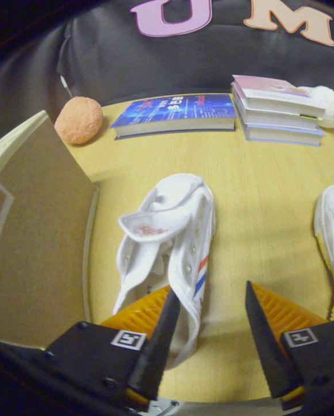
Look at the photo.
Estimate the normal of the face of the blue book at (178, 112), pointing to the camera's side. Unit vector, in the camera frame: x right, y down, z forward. [-0.22, -0.51, -0.83]
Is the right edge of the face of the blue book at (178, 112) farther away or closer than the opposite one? Closer.
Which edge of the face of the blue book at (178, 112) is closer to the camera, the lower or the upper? Lower.
